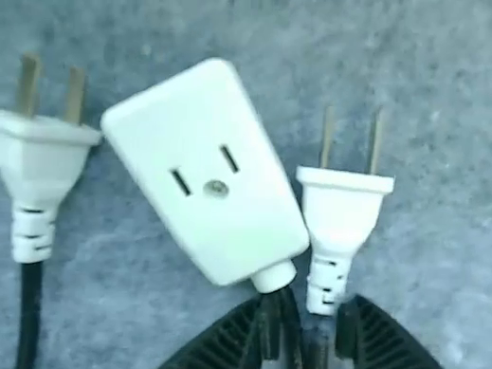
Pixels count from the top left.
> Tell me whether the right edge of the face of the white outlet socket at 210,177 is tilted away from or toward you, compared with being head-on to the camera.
Toward.
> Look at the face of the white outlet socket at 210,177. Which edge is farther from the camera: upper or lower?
Lower.
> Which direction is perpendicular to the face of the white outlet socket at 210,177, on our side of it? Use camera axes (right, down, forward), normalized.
x=-0.13, y=0.20, z=-0.97
